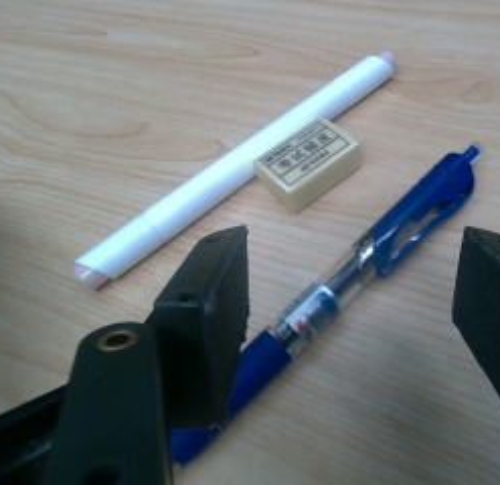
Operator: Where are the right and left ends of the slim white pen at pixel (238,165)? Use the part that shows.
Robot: (391,52) and (82,281)
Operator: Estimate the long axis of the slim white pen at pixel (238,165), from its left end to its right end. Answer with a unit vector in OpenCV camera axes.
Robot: [0.76, -0.62, 0.17]
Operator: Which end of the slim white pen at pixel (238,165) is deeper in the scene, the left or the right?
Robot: right
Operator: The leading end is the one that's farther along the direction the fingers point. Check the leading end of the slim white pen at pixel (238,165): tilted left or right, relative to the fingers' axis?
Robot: right
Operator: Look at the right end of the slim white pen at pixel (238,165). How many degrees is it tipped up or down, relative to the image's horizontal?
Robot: 37 degrees up
